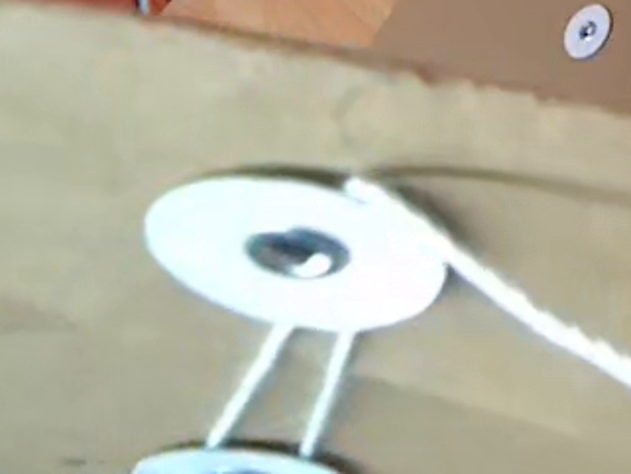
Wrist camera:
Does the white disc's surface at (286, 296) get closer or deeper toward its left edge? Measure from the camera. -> deeper
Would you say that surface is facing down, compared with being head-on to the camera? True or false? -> true
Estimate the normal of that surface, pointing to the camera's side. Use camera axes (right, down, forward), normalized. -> x=-0.25, y=0.85, z=-0.47
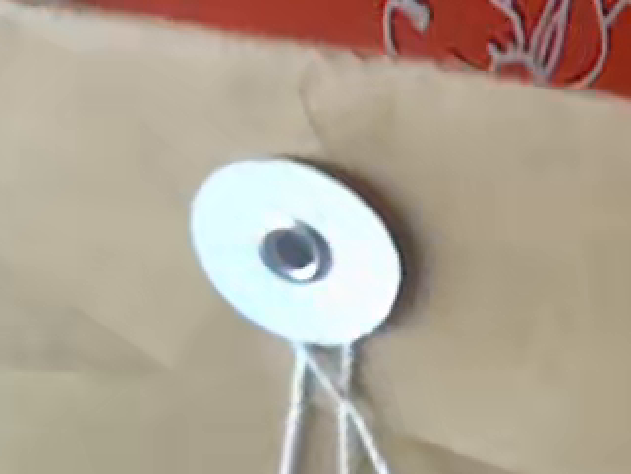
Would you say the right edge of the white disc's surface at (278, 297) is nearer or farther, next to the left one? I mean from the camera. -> nearer
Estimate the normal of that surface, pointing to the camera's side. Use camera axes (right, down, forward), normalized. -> x=-0.31, y=0.60, z=-0.74
